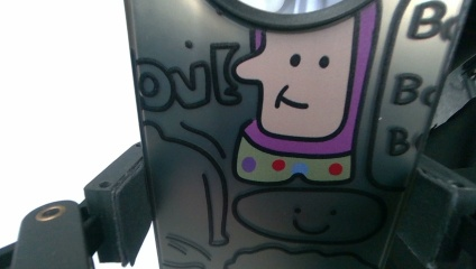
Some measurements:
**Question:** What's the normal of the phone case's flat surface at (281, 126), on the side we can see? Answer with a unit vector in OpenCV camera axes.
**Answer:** x=-0.10, y=0.35, z=-0.93

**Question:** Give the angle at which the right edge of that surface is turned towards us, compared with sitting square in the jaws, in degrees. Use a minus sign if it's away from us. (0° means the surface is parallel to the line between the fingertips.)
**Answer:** 6

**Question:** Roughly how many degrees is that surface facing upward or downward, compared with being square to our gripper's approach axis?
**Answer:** 3 degrees downward

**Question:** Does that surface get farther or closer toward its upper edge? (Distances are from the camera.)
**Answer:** Closer

